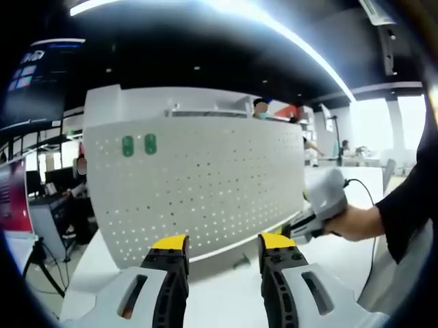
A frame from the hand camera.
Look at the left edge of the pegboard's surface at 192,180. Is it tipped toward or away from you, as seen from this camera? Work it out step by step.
Normal (right, down, forward): (0.44, 0.02, -0.90)
Result: Toward
